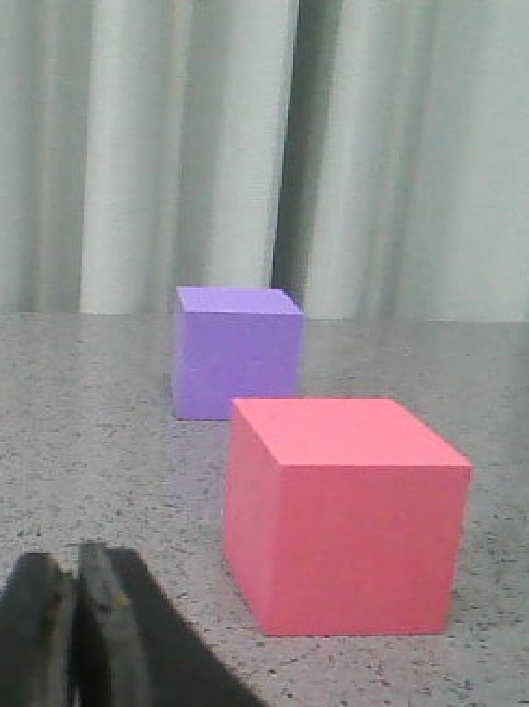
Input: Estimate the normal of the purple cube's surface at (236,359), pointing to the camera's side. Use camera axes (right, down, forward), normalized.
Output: (0.18, 0.30, -0.94)
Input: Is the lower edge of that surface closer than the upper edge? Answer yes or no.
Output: no
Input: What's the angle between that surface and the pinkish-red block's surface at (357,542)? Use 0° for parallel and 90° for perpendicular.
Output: 4°
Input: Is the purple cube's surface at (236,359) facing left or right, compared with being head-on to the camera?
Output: right
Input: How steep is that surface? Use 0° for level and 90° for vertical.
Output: 89°
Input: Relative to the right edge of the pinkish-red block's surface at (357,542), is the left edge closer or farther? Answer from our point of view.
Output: closer
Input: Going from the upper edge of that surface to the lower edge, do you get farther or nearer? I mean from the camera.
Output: farther
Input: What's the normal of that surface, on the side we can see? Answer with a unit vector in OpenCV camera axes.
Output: (0.24, 0.30, -0.92)
